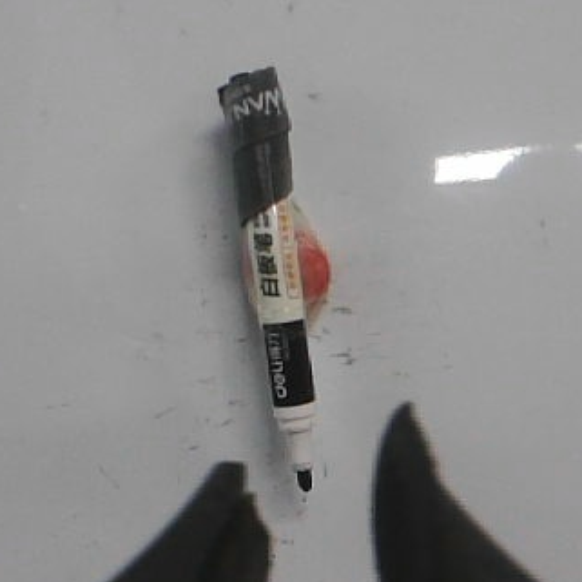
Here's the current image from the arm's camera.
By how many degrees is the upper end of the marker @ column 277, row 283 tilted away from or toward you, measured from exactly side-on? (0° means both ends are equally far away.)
toward by 4°
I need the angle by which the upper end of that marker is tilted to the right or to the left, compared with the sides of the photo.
left by 8°
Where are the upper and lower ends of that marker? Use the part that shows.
column 246, row 70 and column 307, row 490
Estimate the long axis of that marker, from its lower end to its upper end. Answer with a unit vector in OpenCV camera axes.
x=-0.14, y=-0.99, z=-0.07
